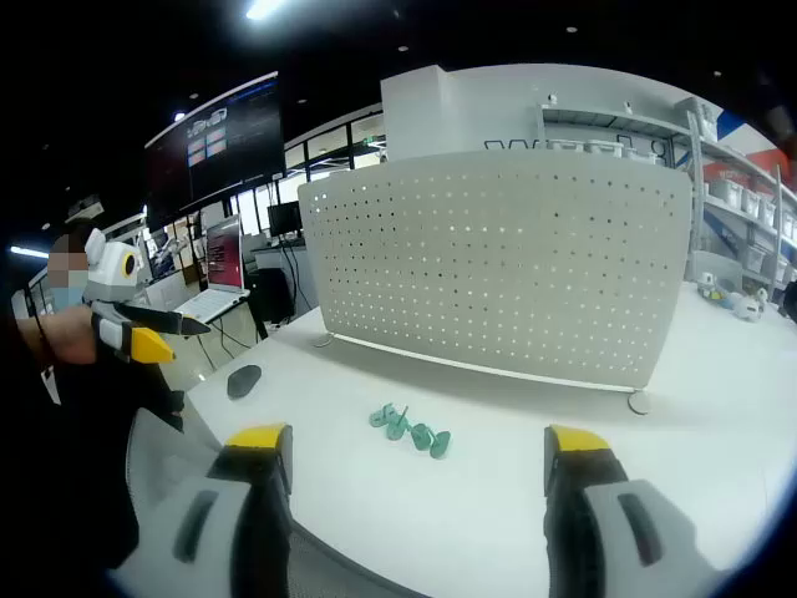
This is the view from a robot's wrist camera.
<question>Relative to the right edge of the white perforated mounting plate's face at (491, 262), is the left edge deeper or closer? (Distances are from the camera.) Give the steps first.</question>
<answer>Normal (right, down, forward): [-0.51, 0.40, -0.76]
Result: Deeper</answer>
